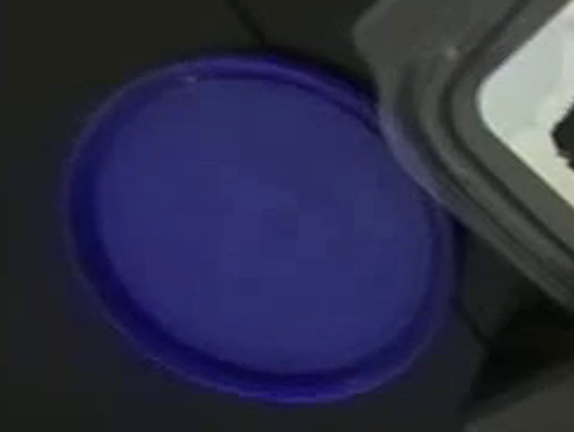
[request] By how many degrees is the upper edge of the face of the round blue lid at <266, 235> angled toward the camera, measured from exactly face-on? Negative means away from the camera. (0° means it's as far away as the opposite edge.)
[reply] 22
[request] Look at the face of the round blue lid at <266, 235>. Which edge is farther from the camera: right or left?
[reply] left
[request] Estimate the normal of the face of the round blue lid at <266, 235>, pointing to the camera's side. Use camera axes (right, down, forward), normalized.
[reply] (-0.29, 0.35, -0.89)
